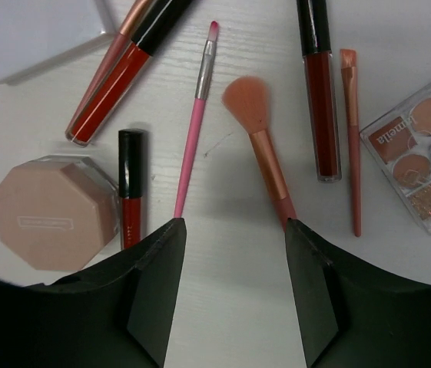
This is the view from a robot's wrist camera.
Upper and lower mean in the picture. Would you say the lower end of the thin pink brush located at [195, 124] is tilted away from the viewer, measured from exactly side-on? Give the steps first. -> Ends: lower [177, 217]; upper [215, 21]
Axis, upper to lower (right, down, forward): x=-0.21, y=0.91, z=0.35
Result: Yep.
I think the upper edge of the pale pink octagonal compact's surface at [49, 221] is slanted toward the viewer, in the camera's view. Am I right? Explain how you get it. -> Normal (right, down, forward): x=-0.15, y=0.33, z=-0.93
Result: Yep.
